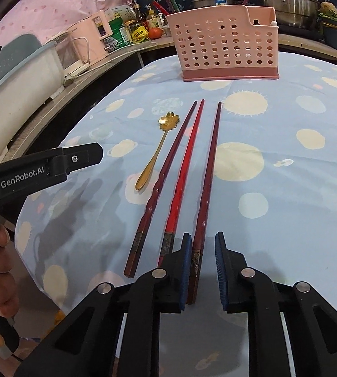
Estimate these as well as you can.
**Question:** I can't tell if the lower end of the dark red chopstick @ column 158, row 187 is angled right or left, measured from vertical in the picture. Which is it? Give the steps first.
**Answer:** Ends: lower column 128, row 277; upper column 196, row 100
Result: Left.

